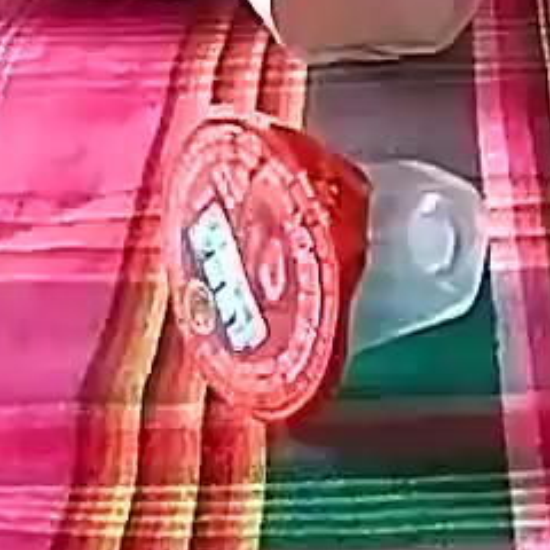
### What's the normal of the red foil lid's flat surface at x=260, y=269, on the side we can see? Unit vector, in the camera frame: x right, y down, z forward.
x=-0.78, y=0.18, z=-0.59

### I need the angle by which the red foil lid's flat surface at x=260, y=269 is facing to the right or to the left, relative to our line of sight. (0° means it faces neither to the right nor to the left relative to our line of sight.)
to the left by 53°

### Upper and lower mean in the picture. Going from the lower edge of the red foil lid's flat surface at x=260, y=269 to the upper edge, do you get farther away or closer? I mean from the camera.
closer

